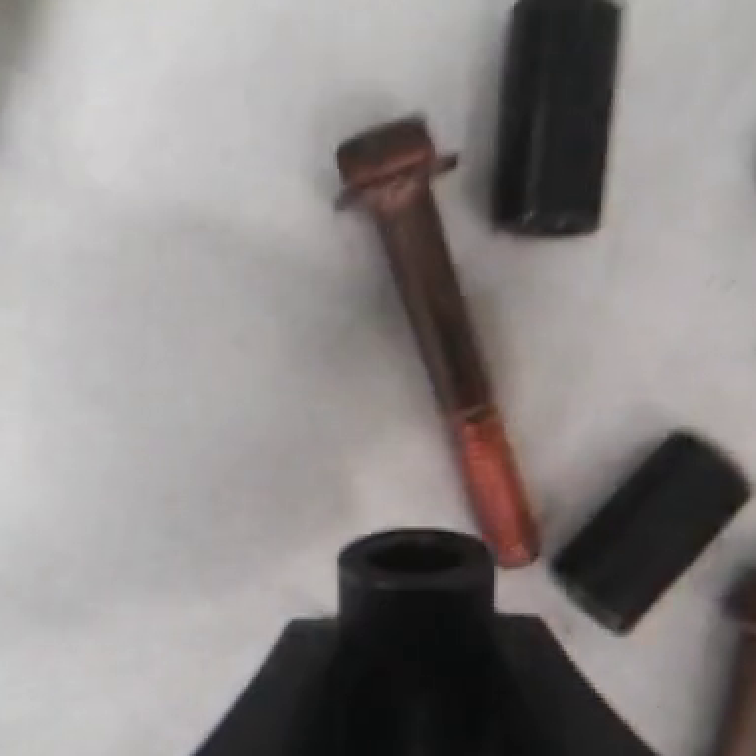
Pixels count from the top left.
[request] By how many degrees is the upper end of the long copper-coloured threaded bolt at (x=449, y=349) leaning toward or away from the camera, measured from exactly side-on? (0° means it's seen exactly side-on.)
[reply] Toward the camera by 13 degrees
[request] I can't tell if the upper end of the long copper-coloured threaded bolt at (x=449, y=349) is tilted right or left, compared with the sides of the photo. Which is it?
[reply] Left
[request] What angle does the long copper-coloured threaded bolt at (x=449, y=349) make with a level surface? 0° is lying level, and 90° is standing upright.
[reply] 3 degrees
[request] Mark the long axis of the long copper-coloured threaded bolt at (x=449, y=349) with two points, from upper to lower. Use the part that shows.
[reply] (x=377, y=127) and (x=520, y=565)
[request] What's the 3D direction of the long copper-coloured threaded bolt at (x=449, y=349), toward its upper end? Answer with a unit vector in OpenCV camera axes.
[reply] x=-0.32, y=-0.92, z=-0.21
